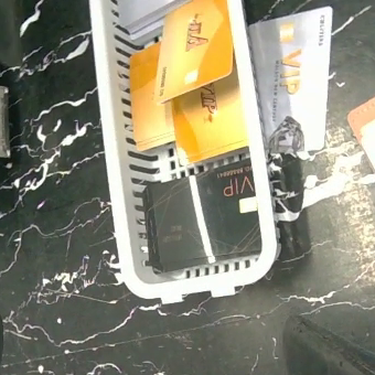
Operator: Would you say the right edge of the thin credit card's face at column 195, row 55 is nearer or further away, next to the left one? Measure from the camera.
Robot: nearer
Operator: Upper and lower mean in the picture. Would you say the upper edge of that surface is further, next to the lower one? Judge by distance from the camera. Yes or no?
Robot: yes
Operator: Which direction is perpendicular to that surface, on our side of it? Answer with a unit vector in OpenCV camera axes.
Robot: (-0.51, -0.47, -0.72)
